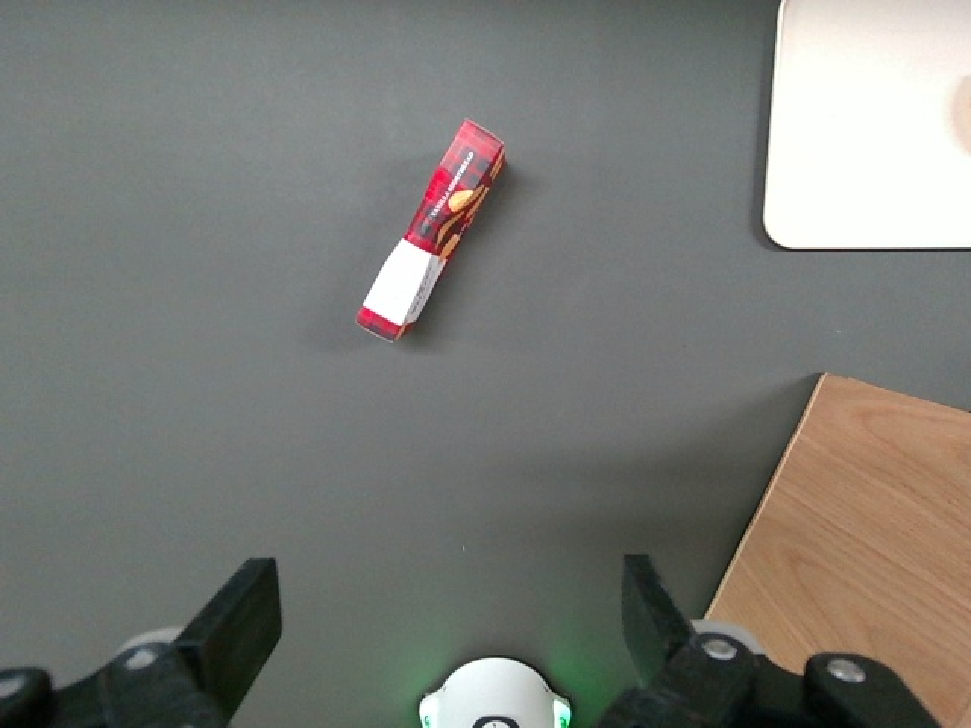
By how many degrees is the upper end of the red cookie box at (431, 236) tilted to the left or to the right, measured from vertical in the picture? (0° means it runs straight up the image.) Right by 29 deg.
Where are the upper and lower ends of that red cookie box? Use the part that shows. (489, 132) and (376, 336)
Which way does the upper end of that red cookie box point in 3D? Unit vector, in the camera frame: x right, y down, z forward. x=0.51, y=-0.84, z=-0.19
